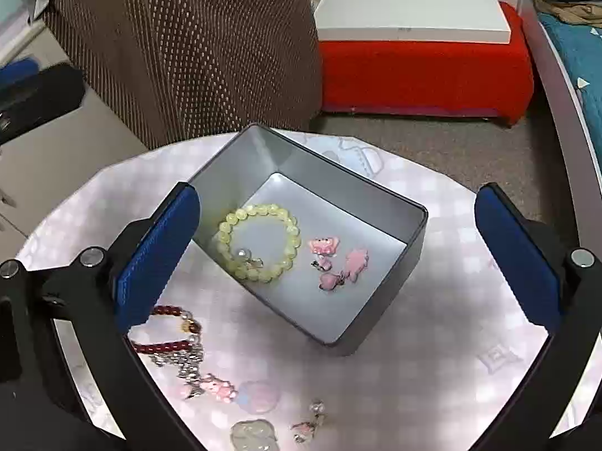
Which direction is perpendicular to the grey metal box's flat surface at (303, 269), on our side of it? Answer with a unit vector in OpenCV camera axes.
[-0.21, -0.42, -0.88]
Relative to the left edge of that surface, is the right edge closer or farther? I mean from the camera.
closer
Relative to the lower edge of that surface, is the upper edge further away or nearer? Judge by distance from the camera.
further away
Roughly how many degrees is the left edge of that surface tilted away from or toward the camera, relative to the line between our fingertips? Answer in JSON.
{"direction": "away", "degrees": 7}
